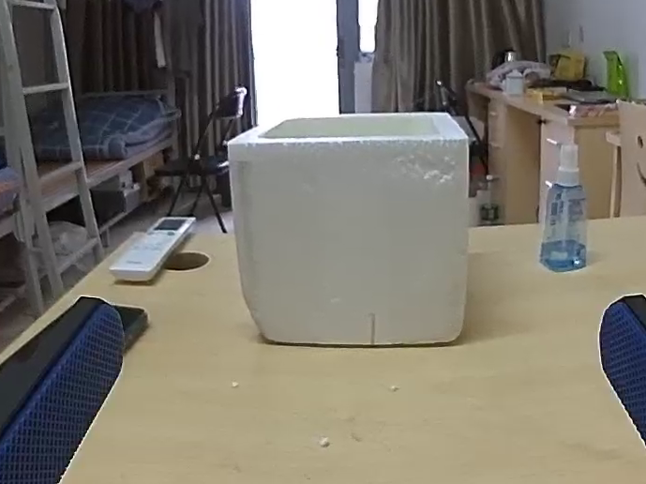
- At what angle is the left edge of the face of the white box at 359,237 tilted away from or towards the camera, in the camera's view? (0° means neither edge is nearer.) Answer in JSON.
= {"direction": "away", "degrees": 3}
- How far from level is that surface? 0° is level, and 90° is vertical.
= 90 deg.
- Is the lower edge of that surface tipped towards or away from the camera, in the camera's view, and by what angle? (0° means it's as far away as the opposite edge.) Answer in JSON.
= {"direction": "away", "degrees": 19}
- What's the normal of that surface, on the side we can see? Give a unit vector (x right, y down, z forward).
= x=-0.12, y=0.32, z=-0.94
